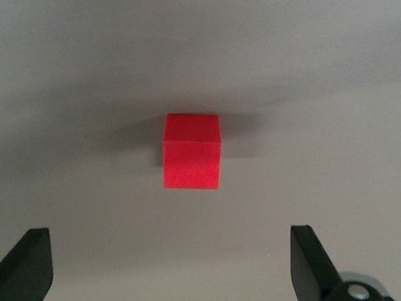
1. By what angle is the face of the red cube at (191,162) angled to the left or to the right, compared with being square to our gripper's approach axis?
1 degree to the left.
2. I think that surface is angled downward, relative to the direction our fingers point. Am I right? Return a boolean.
True
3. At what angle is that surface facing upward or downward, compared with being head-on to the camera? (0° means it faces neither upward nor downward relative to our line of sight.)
31 degrees downward.
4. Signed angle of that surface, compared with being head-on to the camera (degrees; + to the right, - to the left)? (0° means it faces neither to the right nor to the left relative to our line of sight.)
-1
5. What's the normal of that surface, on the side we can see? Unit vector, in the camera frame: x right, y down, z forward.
[0.00, 0.49, -0.87]
